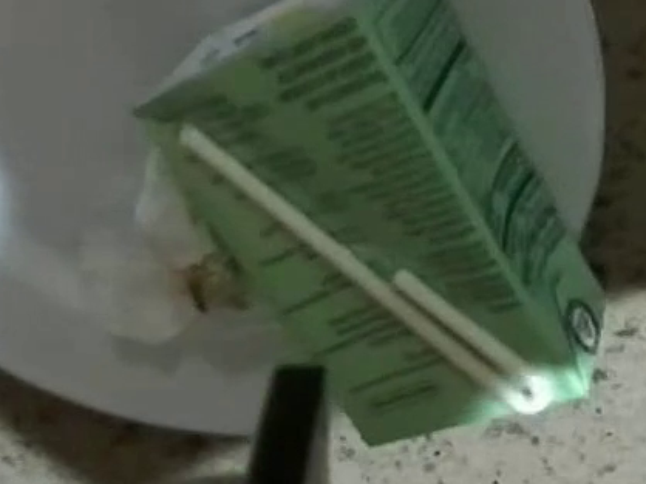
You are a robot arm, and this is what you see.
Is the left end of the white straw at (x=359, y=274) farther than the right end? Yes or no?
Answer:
No
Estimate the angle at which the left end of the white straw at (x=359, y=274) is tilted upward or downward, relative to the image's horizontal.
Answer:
Up by 39°
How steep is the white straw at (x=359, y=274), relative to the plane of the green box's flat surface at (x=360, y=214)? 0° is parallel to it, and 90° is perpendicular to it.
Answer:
2°
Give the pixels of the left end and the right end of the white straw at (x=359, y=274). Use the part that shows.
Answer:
(x=181, y=129) and (x=534, y=416)
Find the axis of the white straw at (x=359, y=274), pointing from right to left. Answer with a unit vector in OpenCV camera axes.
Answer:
(-0.77, -0.63, -0.12)
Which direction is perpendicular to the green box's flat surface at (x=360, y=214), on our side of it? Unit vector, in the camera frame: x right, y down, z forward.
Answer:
(-0.30, 0.58, -0.76)
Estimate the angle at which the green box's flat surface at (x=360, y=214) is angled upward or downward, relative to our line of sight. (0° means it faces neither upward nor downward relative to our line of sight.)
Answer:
Down by 35°
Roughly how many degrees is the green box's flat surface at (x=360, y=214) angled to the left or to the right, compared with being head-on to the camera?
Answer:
Left by 19°
